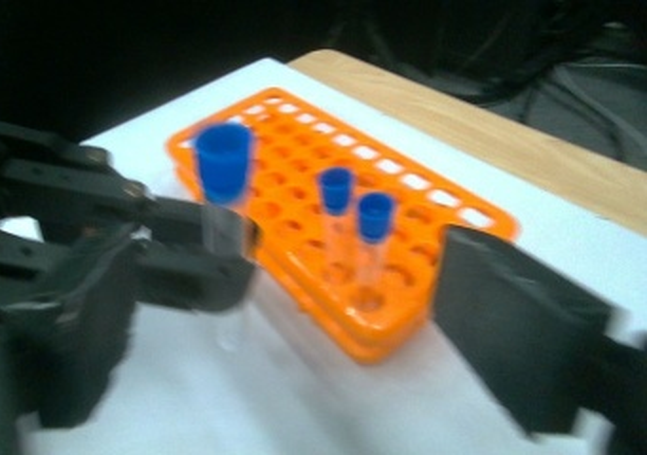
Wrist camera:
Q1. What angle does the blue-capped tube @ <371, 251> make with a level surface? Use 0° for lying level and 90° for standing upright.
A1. 88°

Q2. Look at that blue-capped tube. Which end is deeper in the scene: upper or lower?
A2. lower

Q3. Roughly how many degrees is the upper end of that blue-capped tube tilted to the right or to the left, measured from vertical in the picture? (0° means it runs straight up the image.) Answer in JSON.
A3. {"direction": "right", "degrees": 6}

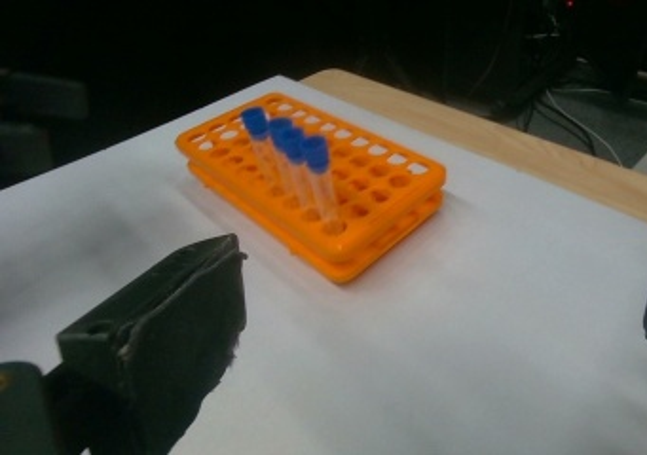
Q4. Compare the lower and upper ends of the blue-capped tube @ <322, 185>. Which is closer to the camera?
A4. upper

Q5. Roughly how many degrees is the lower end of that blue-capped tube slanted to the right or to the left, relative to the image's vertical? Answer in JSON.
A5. {"direction": "right", "degrees": 12}

